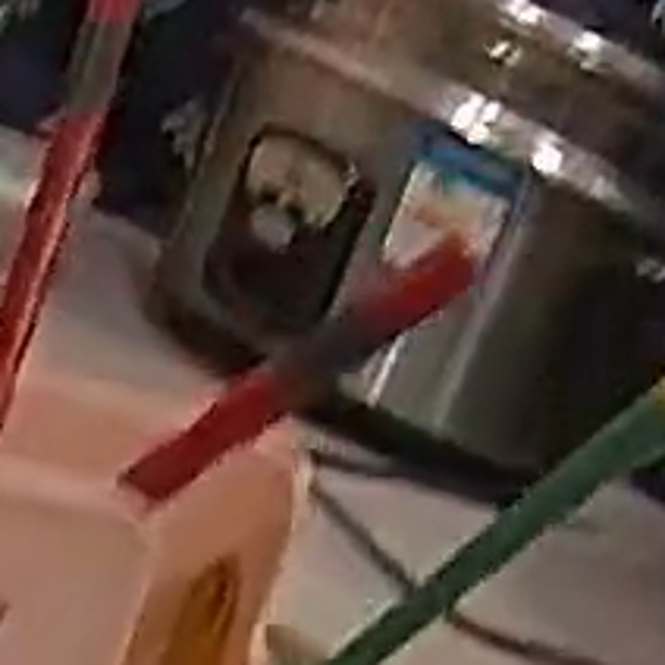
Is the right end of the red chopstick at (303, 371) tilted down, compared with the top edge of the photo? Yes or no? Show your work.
Ends: right (480, 251); left (127, 496)
Result: No.
